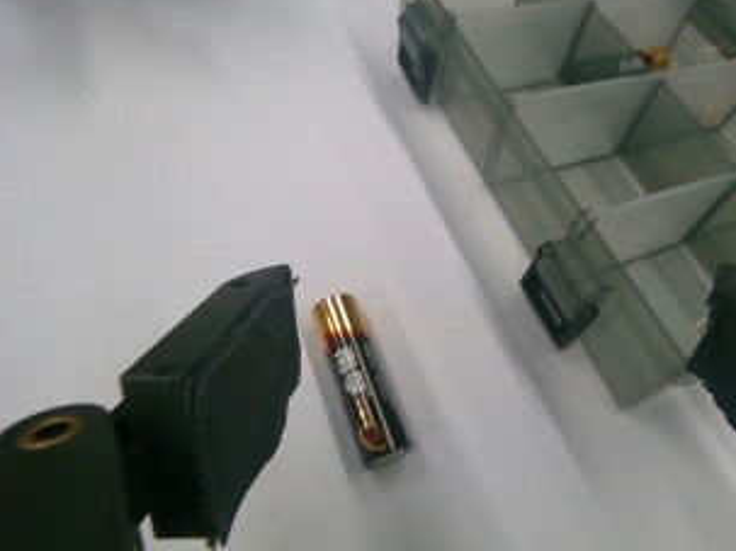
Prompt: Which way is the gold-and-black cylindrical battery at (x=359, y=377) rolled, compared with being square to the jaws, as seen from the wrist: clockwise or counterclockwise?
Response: counterclockwise

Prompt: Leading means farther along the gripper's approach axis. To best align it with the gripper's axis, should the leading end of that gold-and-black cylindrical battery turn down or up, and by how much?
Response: turn it down by 42°

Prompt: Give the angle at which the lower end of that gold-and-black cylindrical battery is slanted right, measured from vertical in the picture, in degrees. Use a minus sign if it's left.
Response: 18

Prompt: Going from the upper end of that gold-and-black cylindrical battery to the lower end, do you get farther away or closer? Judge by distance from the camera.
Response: closer

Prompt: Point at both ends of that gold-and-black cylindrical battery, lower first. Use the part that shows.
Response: (x=387, y=463) and (x=332, y=296)

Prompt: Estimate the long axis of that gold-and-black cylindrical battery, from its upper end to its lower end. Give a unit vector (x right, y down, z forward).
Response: (0.30, 0.82, -0.49)

